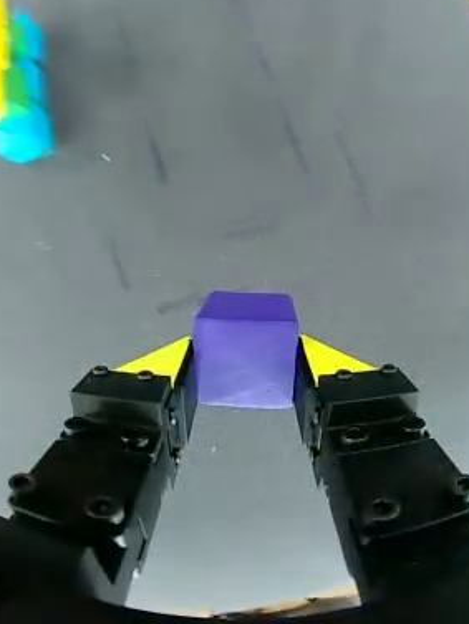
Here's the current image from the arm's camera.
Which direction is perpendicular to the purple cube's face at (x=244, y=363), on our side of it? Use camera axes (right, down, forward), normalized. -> x=-0.09, y=0.31, z=-0.94
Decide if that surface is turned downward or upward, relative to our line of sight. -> Down
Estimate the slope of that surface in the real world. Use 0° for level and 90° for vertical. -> 6°
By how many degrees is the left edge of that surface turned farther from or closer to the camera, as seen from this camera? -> Farther by 4°
